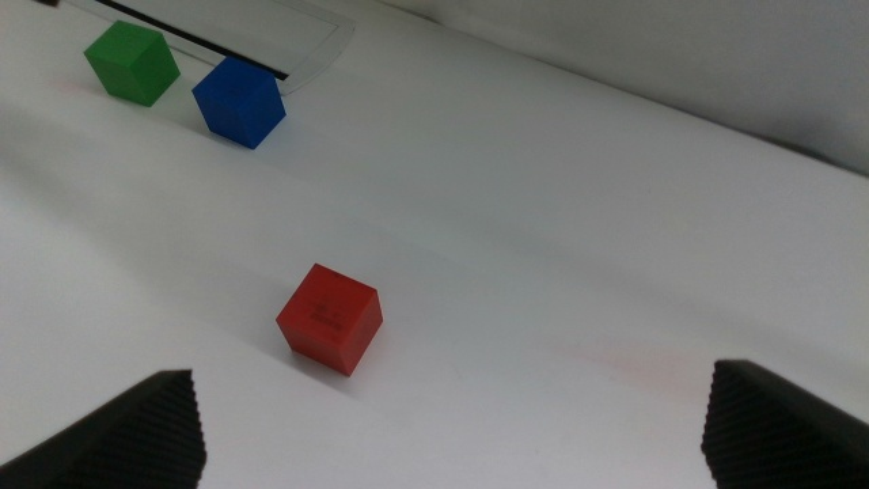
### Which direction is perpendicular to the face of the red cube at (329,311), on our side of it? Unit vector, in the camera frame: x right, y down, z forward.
x=-0.04, y=-0.43, z=-0.90

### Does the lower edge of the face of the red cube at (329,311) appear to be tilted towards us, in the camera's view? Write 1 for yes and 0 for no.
1

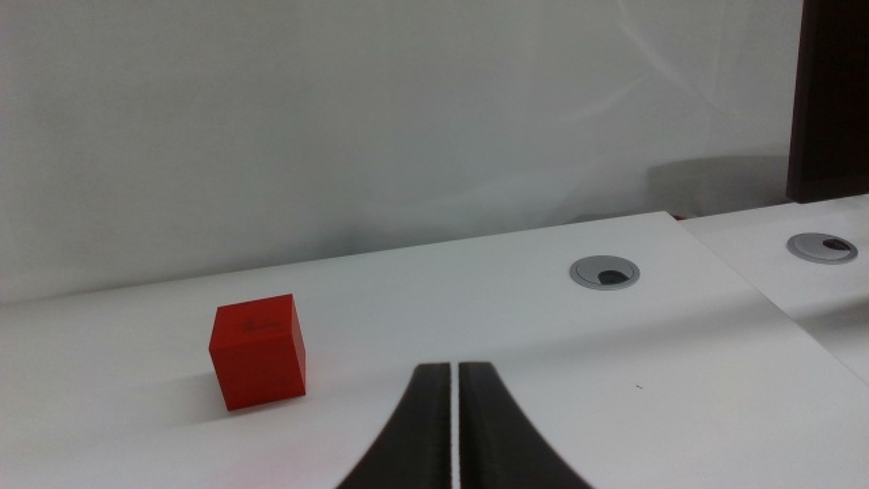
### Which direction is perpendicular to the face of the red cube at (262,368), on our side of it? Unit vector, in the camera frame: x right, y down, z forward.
x=0.21, y=0.44, z=-0.87

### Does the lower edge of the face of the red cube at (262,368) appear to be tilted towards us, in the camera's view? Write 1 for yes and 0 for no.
0

